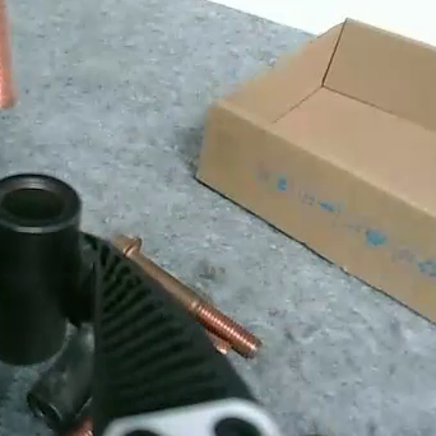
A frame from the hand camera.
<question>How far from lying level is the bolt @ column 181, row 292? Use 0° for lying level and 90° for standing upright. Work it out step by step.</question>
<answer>Ends: right column 255, row 354; left column 115, row 236
Axis, left to right (right, down, forward): (0.78, 0.58, -0.23)
Up: (0.19, -0.70, -0.69)
Result: 6 degrees</answer>
